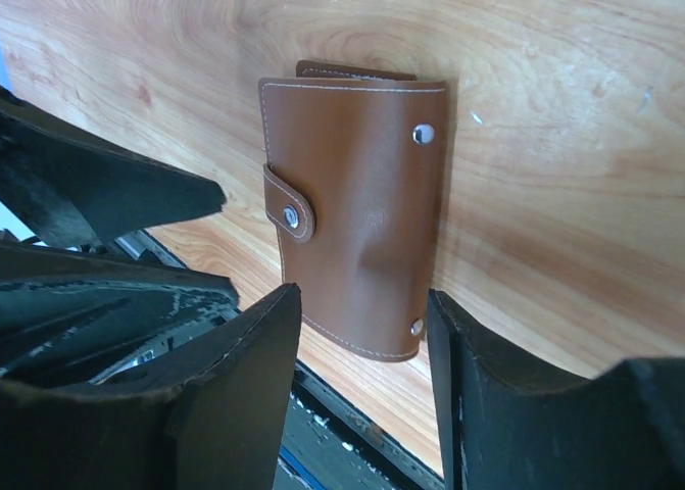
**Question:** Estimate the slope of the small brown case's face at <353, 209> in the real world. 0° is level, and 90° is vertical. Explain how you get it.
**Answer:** Normal (right, down, forward): [-0.63, 0.32, -0.71]
Up: [-0.71, 0.32, -0.63]
Result: 6°

